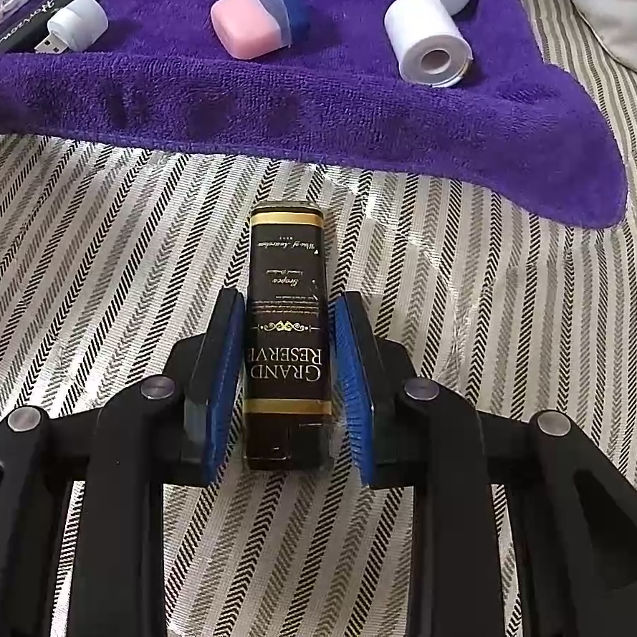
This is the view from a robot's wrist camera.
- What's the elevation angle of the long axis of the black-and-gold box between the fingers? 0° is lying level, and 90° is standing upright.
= 1 degree
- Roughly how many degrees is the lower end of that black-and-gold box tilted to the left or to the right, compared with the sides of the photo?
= 0 degrees
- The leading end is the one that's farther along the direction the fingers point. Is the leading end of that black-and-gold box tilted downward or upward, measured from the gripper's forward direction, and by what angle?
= 44 degrees up
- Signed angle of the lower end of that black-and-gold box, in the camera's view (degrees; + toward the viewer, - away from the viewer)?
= 14
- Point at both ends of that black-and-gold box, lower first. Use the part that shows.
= column 287, row 471 and column 288, row 203
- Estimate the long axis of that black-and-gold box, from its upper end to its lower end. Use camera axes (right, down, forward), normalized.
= x=0.02, y=0.97, z=-0.26
